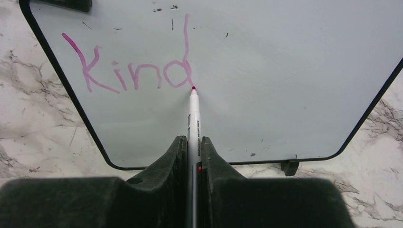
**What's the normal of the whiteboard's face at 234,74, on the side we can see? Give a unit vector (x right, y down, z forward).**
(0.03, 0.67, -0.75)

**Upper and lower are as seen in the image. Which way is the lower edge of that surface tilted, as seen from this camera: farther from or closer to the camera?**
farther from the camera

